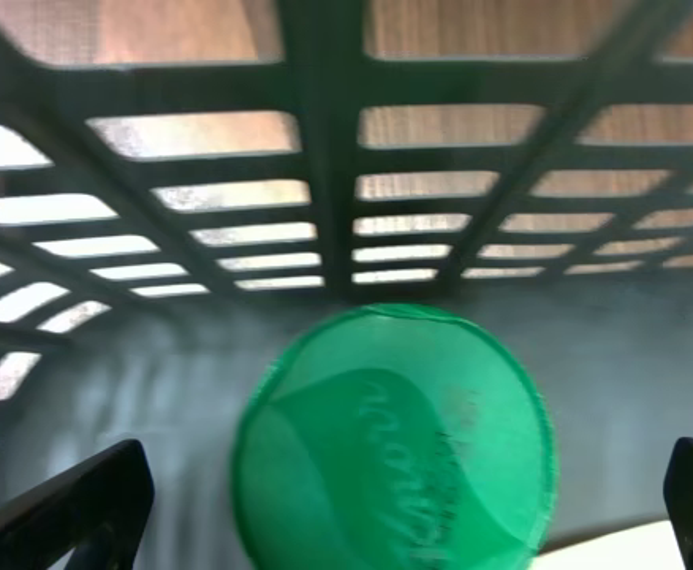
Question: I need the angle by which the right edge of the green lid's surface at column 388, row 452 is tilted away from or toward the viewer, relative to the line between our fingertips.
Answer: Away from the viewer by 6°

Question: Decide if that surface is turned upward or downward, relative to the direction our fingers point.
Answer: Upward

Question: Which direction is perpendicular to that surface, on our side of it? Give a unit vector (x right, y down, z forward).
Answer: [-0.01, -0.16, -0.99]

